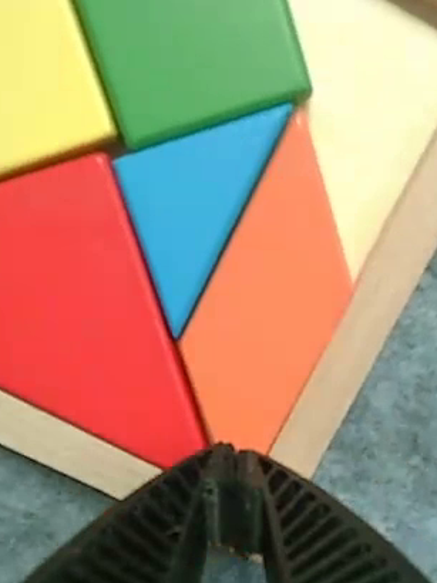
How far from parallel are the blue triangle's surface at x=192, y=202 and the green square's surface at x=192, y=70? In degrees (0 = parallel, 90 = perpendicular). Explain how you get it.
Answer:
Normal (right, down, forward): x=-0.08, y=0.10, z=-0.99
Other normal: x=-0.08, y=0.10, z=-0.99
Result: 0°
